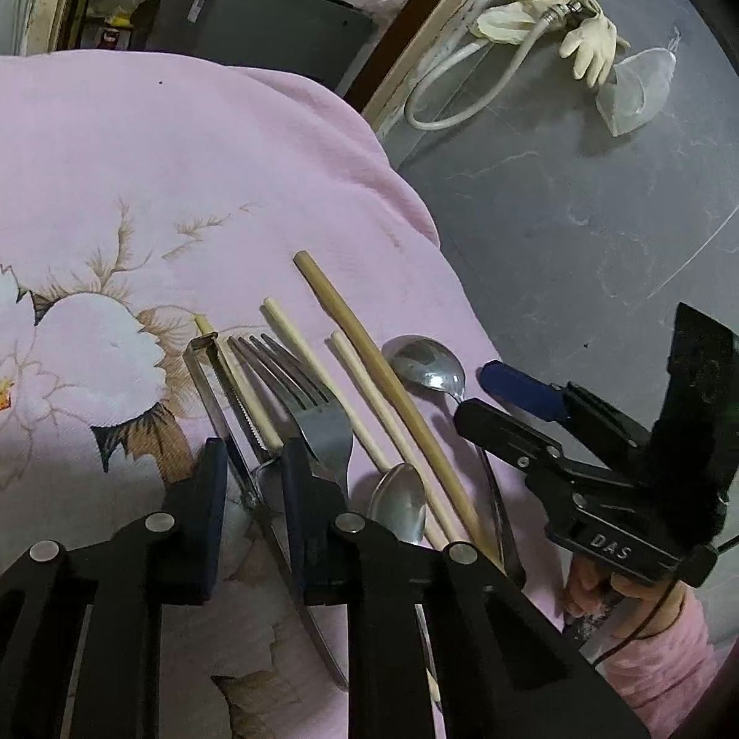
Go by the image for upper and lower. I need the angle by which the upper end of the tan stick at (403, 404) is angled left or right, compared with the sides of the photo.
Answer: Left by 32 degrees.
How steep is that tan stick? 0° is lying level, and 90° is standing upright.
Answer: 4 degrees.
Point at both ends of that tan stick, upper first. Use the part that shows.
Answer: (297, 253) and (493, 562)
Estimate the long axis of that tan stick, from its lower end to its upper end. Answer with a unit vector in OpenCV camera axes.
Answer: [-0.56, -0.82, 0.12]
